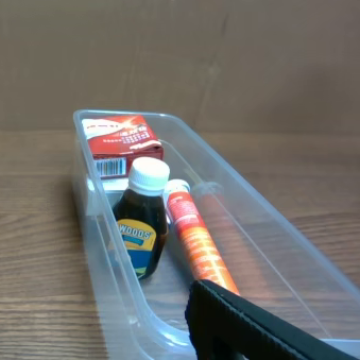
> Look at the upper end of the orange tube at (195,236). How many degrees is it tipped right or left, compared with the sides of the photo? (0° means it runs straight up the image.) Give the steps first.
Ends: upper (168,181); lower (225,298)
Result: left by 26°
